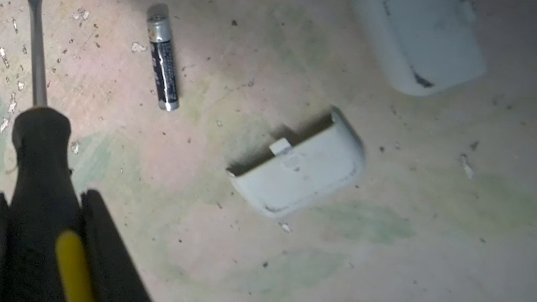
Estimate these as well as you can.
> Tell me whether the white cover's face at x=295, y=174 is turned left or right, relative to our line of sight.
right
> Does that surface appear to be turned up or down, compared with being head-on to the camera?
down
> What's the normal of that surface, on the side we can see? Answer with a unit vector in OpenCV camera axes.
[0.33, 0.51, -0.80]
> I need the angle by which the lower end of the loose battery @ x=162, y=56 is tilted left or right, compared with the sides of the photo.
7 degrees right
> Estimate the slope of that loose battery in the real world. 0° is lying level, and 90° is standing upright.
2 degrees
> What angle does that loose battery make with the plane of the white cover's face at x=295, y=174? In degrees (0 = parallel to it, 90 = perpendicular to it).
2 degrees
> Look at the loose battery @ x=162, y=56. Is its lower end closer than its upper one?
no
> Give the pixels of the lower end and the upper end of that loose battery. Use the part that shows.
x=169, y=111 and x=156, y=5
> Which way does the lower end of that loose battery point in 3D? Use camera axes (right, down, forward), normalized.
[0.00, 0.87, 0.50]
